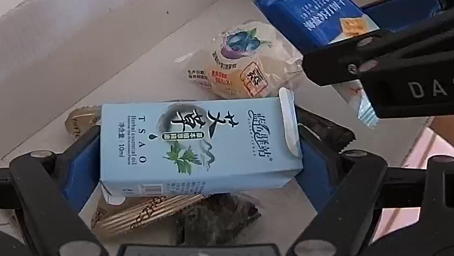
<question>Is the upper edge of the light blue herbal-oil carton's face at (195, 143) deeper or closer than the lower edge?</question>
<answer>Deeper</answer>
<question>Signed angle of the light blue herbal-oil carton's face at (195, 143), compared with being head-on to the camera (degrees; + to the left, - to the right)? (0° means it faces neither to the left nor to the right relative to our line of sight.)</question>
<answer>-4</answer>
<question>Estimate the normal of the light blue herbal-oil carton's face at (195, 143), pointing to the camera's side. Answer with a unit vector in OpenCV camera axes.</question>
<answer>x=0.13, y=-0.41, z=-0.90</answer>
